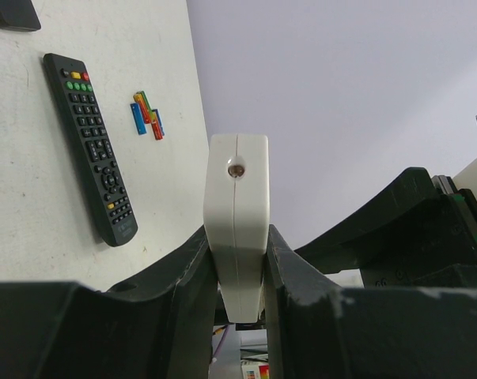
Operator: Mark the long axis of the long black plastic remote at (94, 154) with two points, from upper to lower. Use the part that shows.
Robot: (60, 52) and (124, 243)
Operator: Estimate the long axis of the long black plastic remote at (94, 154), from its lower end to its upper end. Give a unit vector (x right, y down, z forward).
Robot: [-0.22, -0.95, -0.22]
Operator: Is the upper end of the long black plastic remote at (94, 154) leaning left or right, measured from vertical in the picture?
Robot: Left.
